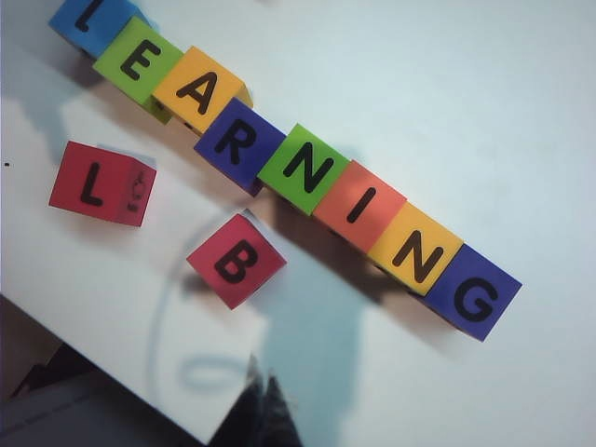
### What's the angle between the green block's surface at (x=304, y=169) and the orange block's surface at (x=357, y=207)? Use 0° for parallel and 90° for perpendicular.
0°

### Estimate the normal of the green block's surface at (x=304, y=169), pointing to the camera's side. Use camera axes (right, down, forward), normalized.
(-0.03, -0.07, -1.00)

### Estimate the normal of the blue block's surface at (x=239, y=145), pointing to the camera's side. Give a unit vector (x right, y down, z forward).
(-0.03, -0.06, -1.00)

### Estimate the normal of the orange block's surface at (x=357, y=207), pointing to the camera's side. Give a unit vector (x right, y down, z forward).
(-0.03, -0.06, -1.00)

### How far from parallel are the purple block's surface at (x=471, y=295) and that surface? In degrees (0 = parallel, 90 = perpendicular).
1°

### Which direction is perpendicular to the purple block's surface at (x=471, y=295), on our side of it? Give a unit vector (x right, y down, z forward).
(-0.04, -0.07, -1.00)

